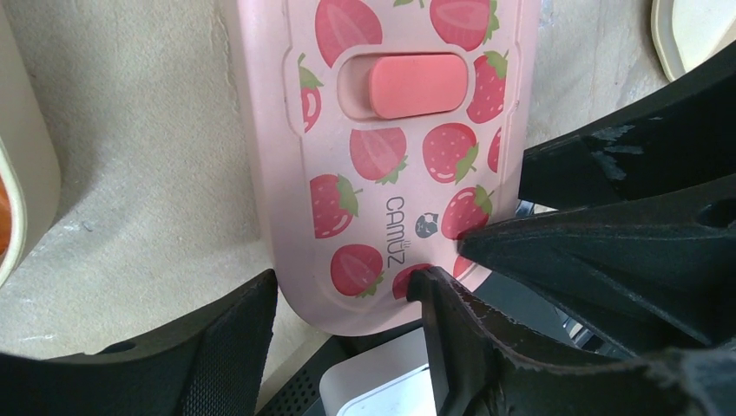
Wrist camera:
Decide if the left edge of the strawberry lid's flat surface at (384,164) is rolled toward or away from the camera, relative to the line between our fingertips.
toward the camera
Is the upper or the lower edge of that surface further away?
the lower edge
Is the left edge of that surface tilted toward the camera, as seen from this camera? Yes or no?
yes
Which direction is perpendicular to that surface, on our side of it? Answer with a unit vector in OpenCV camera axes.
[0.39, 0.32, -0.86]
